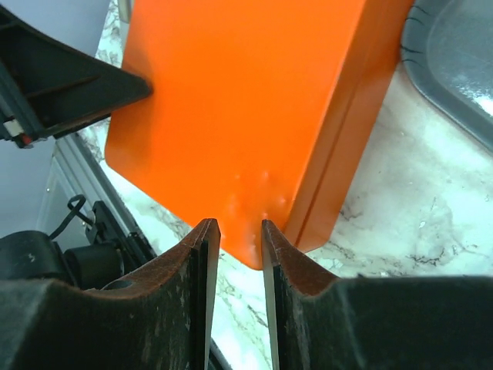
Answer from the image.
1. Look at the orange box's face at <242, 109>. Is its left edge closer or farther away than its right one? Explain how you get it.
Normal (right, down, forward): [-0.62, 0.01, -0.78]
Result: Farther away.
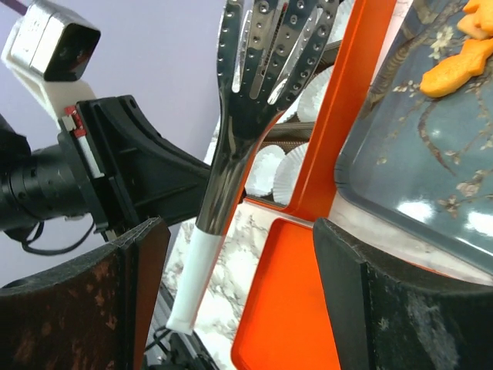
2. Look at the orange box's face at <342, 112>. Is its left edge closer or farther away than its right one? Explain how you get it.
Normal (right, down, forward): [0.51, 0.13, -0.85]
Result: Closer.
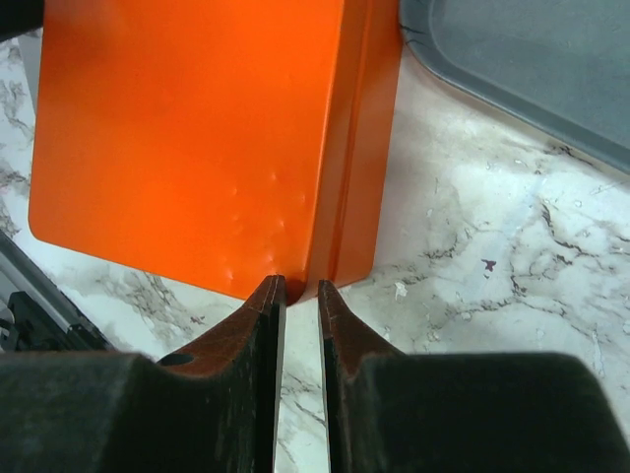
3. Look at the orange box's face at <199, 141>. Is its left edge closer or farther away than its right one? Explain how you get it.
Normal (right, down, forward): [-0.45, 0.02, -0.89]
Result: Farther away.
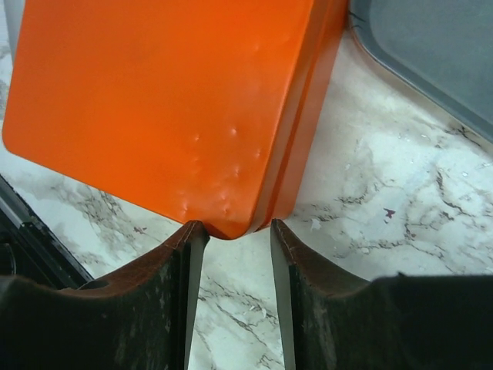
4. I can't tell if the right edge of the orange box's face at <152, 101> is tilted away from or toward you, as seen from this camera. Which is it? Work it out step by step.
Normal (right, down, forward): [-0.34, -0.03, -0.94]
Result: Toward.
